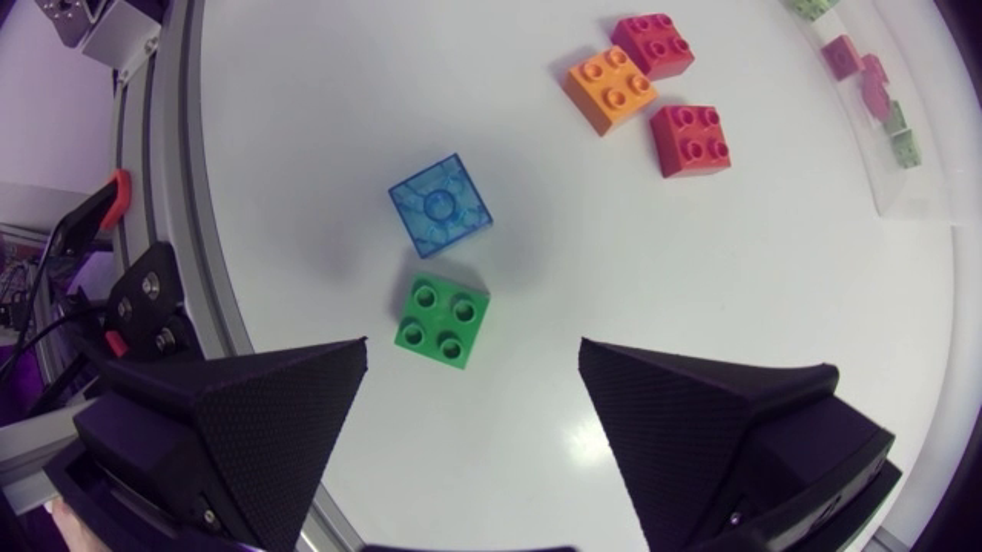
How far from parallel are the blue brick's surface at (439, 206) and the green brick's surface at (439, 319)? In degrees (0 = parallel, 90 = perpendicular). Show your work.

Normal (right, down, forward): [0.06, 0.09, -0.99]
Other normal: [0.00, 0.06, -1.00]
Result: 4°.

